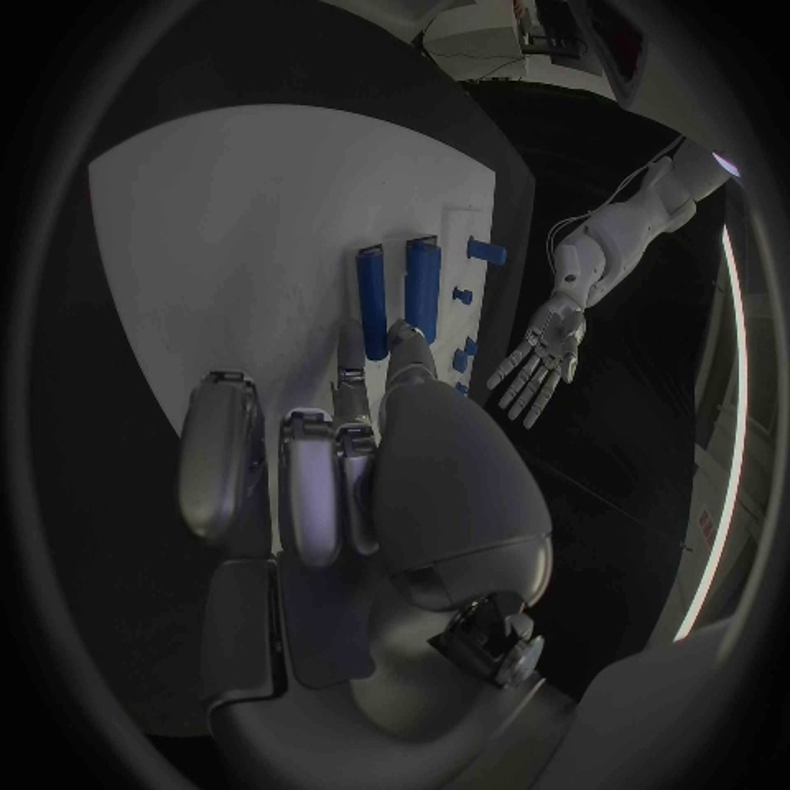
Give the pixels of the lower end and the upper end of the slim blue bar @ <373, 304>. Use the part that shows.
<377, 359> and <368, 247>

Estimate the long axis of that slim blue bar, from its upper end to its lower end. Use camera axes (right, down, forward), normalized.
[0.04, 0.73, 0.68]

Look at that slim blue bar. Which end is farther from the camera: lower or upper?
lower

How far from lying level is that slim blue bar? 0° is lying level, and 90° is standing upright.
3°

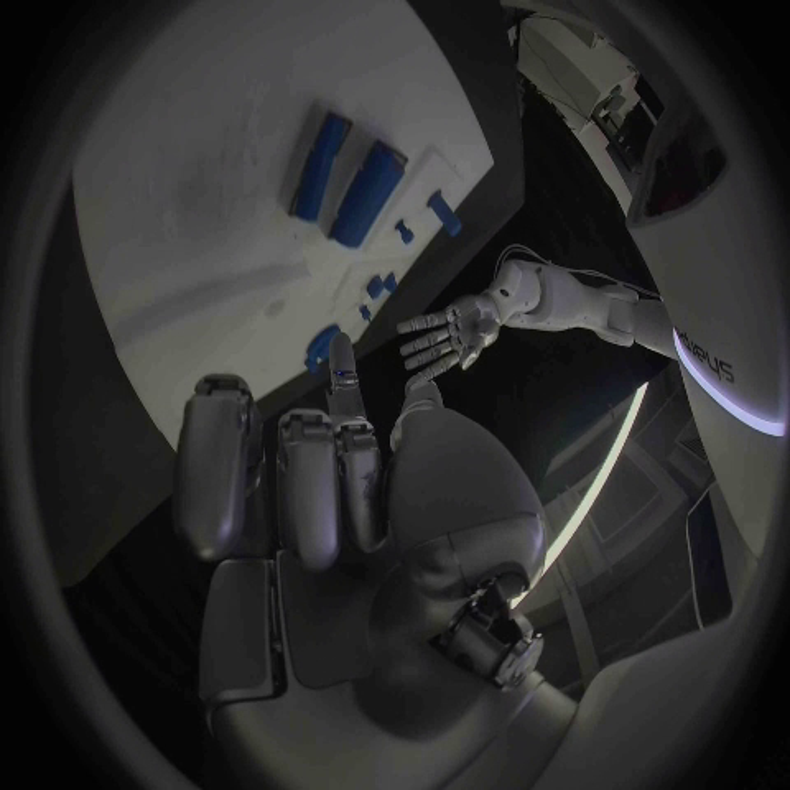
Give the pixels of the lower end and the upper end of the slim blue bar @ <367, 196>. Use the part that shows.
<342, 244> and <394, 149>

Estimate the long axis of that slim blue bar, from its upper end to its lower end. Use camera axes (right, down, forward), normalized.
[-0.59, 0.46, 0.66]

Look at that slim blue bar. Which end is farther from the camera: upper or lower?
lower

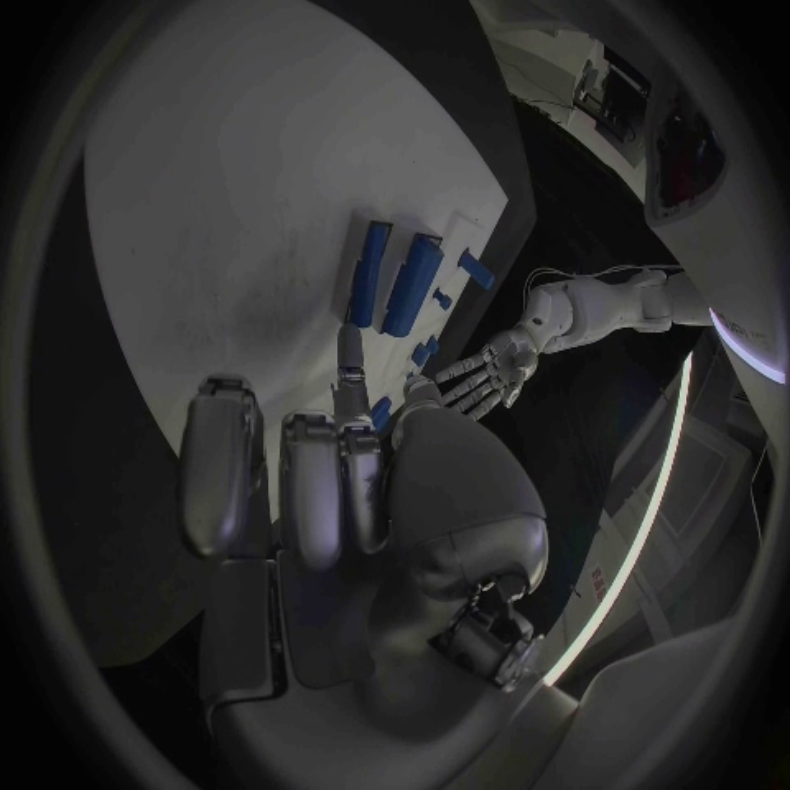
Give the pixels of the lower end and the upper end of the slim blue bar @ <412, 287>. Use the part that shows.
<391, 336> and <433, 239>

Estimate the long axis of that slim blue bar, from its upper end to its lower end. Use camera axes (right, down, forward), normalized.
[-0.42, 0.65, 0.63]

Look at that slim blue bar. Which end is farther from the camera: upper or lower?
lower

